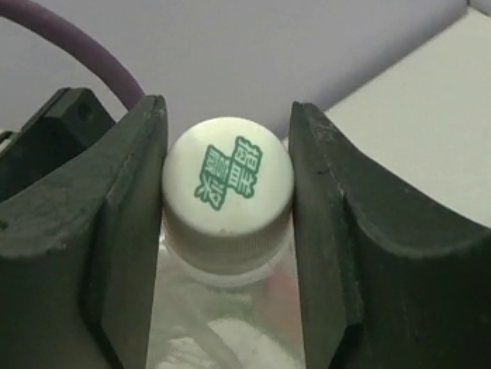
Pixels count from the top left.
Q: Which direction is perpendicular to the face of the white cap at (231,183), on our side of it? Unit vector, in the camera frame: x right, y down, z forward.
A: [0.05, -0.32, -0.94]
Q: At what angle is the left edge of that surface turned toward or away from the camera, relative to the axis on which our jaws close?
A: 2 degrees toward the camera
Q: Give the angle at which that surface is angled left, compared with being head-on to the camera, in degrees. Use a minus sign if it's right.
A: -2
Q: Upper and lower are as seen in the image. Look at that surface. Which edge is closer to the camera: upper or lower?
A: the lower edge
